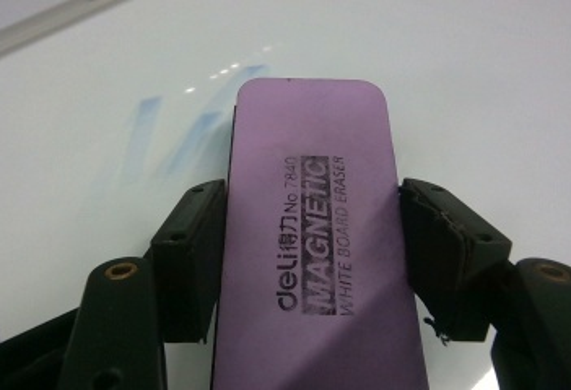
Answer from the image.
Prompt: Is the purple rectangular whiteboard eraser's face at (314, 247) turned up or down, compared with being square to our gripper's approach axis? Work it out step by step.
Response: Normal (right, down, forward): x=0.04, y=-0.44, z=-0.90
Fingers: x=-0.02, y=-0.30, z=0.95
Result: up

